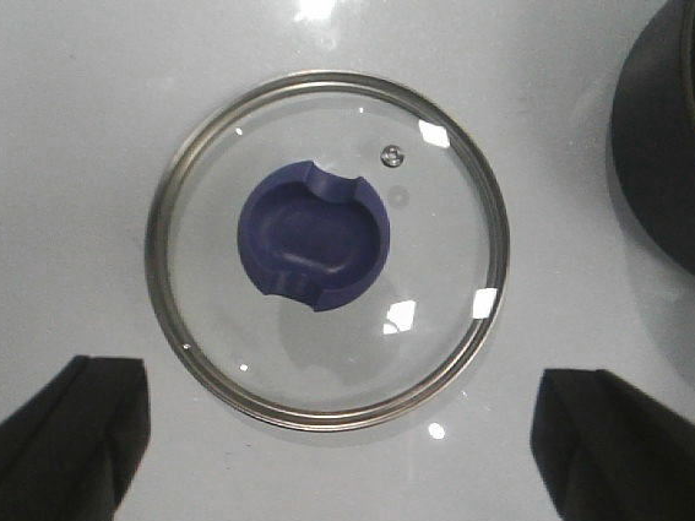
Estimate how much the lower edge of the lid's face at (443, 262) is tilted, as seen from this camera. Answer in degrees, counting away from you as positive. -4
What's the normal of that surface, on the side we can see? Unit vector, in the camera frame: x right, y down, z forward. [-0.06, -0.07, -1.00]
